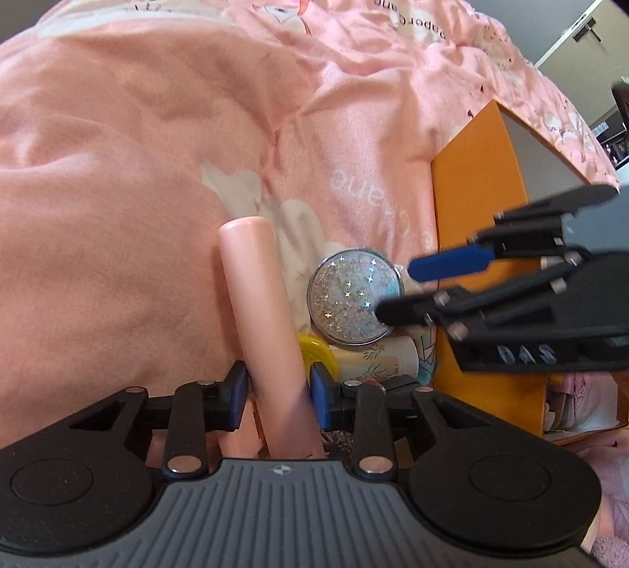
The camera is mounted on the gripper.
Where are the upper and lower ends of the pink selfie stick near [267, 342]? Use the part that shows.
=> [235, 219] and [301, 462]
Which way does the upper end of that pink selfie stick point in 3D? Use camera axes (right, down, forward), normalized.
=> (-0.26, -0.96, 0.04)
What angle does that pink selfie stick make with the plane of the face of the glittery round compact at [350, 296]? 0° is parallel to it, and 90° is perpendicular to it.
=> 9 degrees
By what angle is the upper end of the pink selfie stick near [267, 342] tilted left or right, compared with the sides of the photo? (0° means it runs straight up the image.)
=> left by 15 degrees
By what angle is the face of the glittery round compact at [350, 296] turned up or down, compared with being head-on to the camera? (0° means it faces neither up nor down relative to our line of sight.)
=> up by 7 degrees
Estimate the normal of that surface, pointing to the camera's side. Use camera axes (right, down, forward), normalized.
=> (-0.14, -0.17, -0.98)
